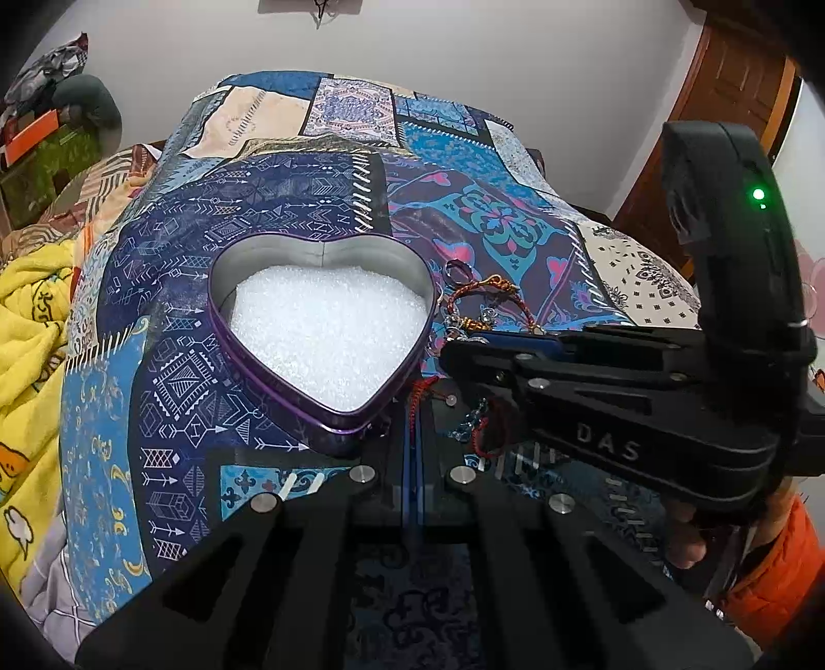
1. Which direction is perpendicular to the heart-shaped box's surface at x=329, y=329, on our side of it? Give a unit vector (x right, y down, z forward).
[0.19, -0.66, -0.73]
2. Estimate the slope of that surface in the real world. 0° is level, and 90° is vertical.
5 degrees
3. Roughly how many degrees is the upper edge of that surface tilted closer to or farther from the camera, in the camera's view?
Farther by 42 degrees
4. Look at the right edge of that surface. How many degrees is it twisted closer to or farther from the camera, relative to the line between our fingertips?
Farther by 10 degrees
